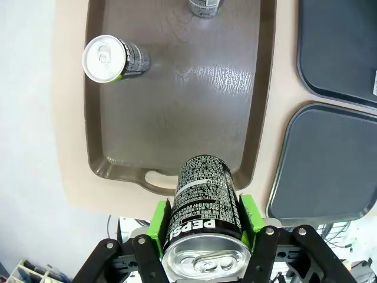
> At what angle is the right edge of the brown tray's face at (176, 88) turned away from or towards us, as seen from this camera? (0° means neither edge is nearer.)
5 deg towards
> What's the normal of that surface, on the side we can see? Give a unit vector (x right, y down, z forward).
x=-0.03, y=0.35, z=-0.94
